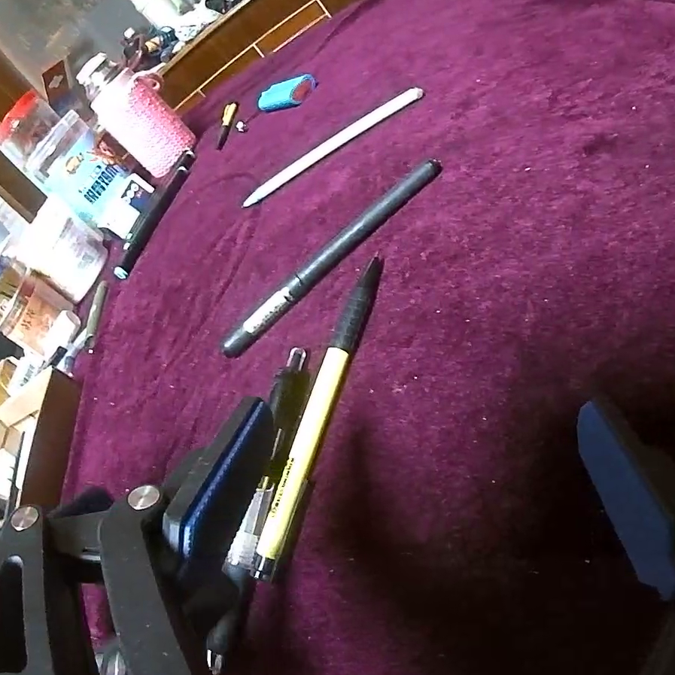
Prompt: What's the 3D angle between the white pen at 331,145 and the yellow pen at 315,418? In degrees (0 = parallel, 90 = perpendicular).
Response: 60 degrees

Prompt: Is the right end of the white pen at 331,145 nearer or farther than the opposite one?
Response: Nearer

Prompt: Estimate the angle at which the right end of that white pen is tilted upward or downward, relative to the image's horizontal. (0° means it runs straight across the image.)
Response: Upward by 33 degrees

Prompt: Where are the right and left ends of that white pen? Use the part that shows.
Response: 422,89 and 243,206

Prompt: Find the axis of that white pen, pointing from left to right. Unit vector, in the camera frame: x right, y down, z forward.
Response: [0.80, -0.43, -0.42]

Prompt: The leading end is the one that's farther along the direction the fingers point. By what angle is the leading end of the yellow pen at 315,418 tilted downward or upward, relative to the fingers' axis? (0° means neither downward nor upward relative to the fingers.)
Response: Upward by 43 degrees

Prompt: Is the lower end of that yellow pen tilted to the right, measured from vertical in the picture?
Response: Nope

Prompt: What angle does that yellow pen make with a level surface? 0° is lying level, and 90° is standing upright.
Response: 1 degree

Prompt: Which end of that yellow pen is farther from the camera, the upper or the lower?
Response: The upper end

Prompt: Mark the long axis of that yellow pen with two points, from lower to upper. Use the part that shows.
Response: 259,579 and 378,256

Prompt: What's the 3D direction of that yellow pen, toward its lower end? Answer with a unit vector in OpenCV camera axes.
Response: [-0.35, 0.87, -0.35]

